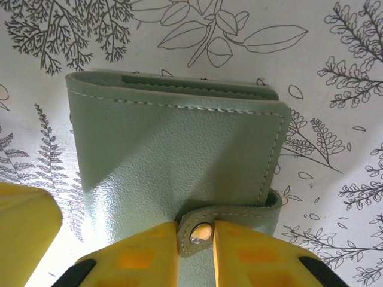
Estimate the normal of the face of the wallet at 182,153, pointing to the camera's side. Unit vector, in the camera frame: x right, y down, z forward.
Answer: x=-0.04, y=0.39, z=-0.92
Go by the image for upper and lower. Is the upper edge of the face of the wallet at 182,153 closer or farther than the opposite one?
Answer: closer
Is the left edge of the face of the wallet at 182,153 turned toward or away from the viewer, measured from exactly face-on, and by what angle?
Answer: 4° away from the viewer
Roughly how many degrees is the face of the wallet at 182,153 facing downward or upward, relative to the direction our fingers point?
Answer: 2° upward
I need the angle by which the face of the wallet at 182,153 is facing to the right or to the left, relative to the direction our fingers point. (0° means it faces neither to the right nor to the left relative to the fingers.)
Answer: 2° to the left
